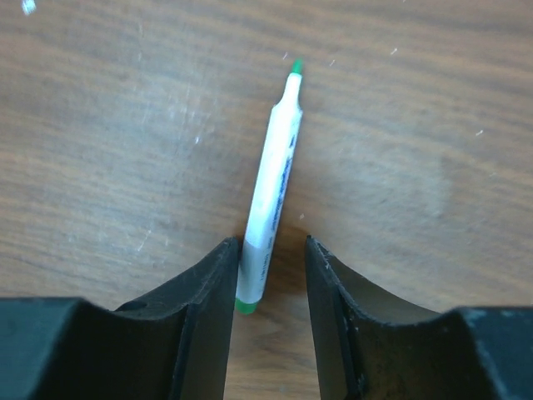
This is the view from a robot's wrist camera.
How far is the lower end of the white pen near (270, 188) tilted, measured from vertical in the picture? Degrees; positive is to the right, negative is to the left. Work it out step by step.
Ends: lower (244, 313); upper (297, 59)
Result: -12
